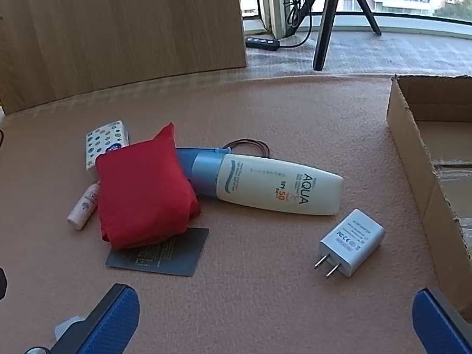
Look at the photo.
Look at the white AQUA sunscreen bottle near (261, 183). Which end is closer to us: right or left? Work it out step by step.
Ends: left (181, 168); right (341, 198)
Axis, right to left (right, down, forward): [-0.95, -0.18, 0.25]
Result: The right end.
